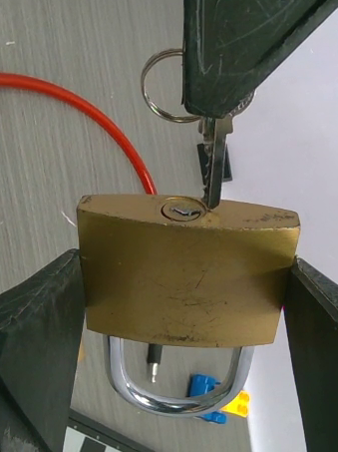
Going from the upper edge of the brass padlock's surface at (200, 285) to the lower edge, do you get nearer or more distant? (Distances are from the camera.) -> more distant
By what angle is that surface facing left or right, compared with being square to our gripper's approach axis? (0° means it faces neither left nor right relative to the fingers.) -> right by 5°
